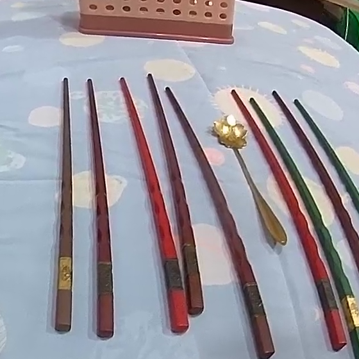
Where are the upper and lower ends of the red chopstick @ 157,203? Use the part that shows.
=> 121,77 and 181,332
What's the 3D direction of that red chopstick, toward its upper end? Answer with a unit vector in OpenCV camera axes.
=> [-0.21, -0.66, 0.73]
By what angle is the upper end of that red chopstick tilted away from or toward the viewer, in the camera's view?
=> Away by 50 degrees.
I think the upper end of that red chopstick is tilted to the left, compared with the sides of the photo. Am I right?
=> Yes.
